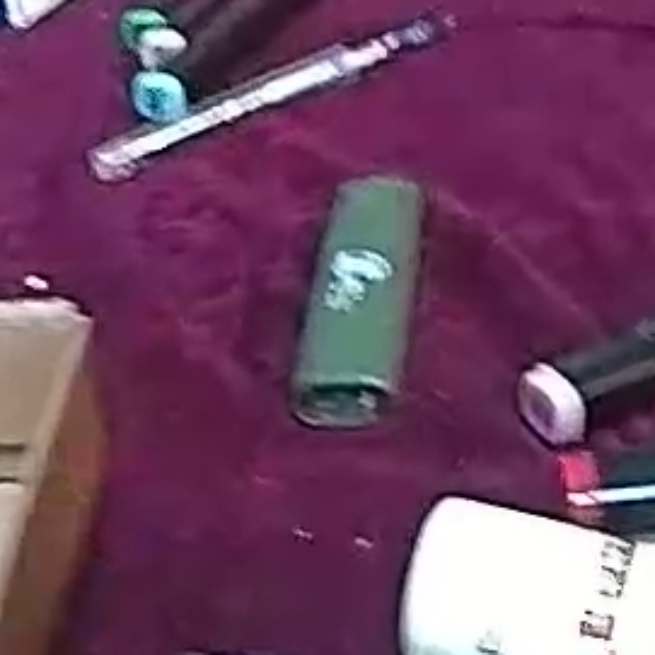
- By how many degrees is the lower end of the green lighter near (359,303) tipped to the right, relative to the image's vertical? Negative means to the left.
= -11
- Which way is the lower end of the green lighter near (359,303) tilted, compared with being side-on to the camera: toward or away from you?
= toward me
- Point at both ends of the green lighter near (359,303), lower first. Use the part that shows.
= (335,431) and (383,175)
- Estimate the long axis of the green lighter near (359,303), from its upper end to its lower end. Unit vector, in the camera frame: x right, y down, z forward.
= x=-0.12, y=0.59, z=-0.80
